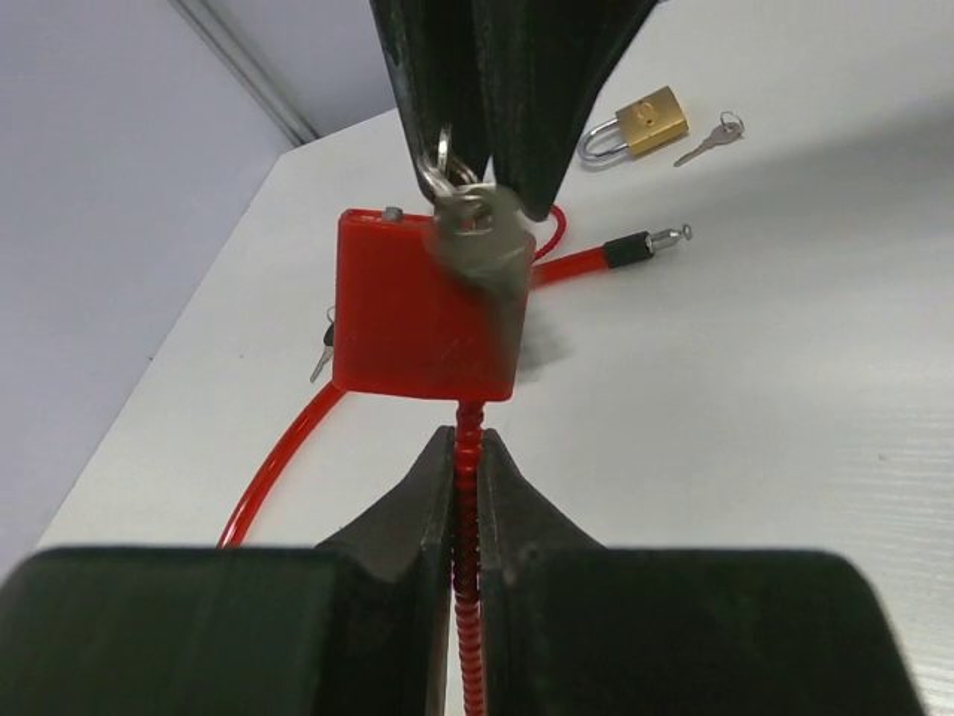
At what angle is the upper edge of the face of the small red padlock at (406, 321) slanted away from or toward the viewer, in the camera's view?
Toward by 13°

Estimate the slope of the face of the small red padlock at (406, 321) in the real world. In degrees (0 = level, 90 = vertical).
63°

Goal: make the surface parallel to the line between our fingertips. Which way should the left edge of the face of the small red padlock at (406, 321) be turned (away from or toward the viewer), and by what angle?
Turn it away from the viewer by 4°

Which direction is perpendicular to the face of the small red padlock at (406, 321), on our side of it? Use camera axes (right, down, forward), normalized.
(0.07, 0.29, -0.96)

